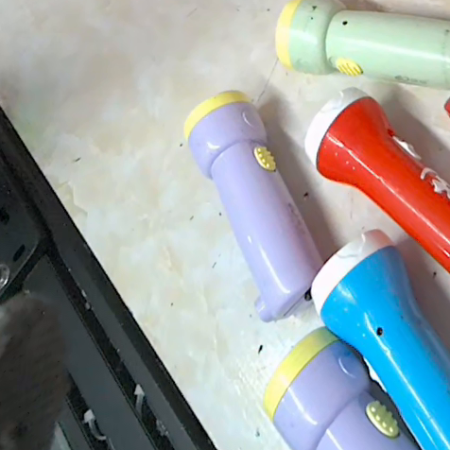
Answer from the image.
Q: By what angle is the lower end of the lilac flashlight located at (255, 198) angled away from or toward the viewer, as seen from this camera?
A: toward by 24 degrees
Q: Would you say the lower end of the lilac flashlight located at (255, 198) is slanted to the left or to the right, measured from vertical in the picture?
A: right
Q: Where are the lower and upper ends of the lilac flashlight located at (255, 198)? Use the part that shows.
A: (301, 305) and (212, 97)
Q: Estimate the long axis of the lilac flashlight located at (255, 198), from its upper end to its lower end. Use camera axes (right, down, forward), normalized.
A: (0.39, 0.84, -0.38)
